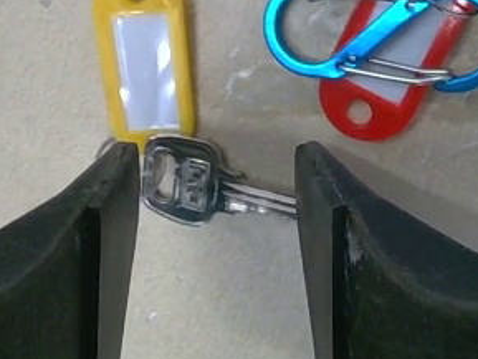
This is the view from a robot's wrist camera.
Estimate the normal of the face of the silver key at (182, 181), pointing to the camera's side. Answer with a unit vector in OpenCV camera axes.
(-0.34, 0.39, -0.86)
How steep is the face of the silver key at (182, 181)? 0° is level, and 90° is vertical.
4 degrees
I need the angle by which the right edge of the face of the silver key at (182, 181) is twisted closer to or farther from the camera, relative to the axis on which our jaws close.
Closer to the camera by 21 degrees
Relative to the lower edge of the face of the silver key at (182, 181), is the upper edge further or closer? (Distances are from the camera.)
Closer
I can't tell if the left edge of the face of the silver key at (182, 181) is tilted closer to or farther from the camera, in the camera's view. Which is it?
Farther from the camera
